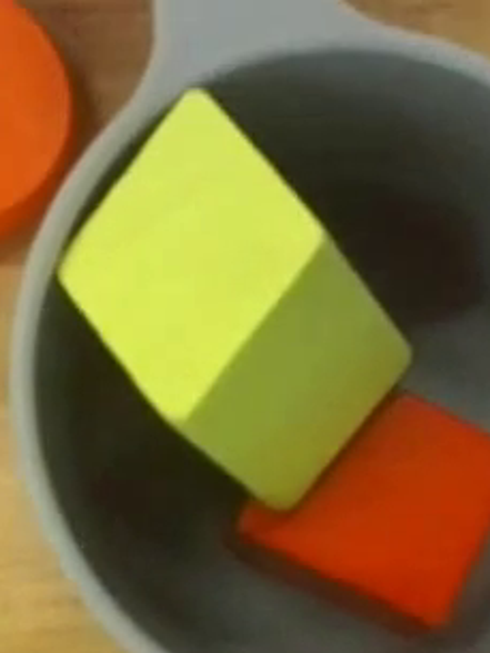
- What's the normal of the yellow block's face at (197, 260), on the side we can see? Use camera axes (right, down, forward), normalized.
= [-0.28, -0.26, -0.92]
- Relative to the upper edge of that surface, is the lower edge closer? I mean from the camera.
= Yes
